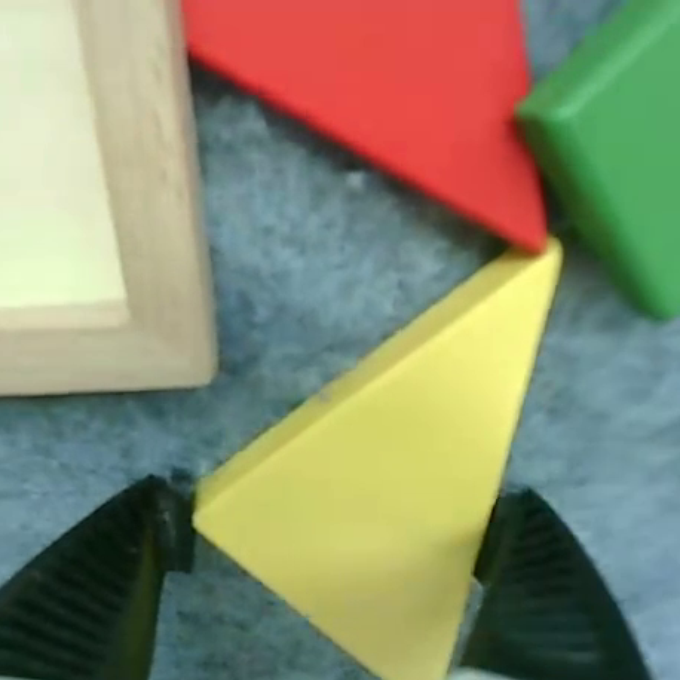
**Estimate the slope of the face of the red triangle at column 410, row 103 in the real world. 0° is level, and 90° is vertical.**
7°

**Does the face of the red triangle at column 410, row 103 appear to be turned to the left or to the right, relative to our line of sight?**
right

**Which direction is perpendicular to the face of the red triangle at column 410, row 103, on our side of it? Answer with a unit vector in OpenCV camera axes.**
[0.15, 0.34, -0.93]

